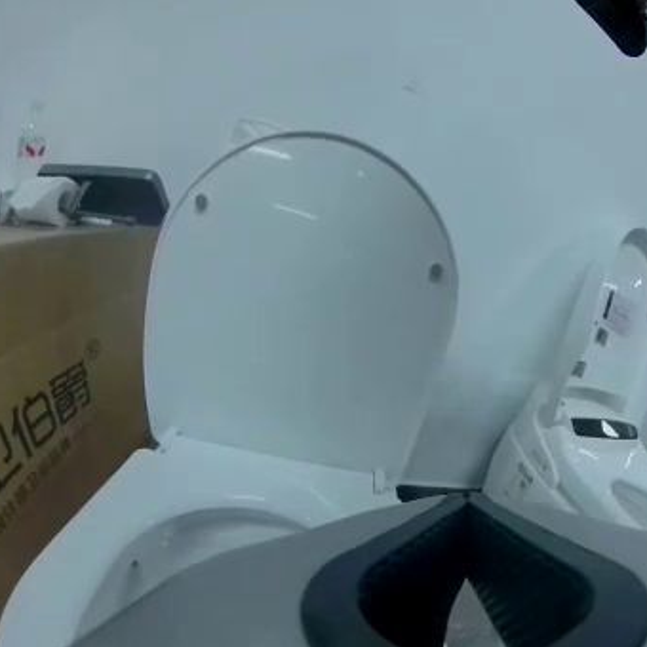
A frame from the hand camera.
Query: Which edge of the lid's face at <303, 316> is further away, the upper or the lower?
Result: Lower
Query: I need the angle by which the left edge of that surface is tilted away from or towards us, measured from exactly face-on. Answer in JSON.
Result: {"direction": "away", "degrees": 12}
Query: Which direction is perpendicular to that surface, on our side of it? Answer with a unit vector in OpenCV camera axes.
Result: (-0.14, 0.18, -0.97)
